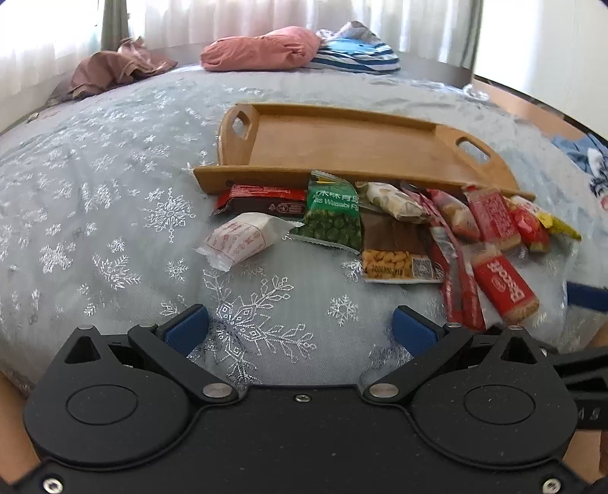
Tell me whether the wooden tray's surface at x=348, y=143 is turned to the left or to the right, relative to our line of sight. right
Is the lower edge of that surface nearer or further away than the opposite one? nearer
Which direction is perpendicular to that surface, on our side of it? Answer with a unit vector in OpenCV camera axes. [0.08, -0.74, -0.67]
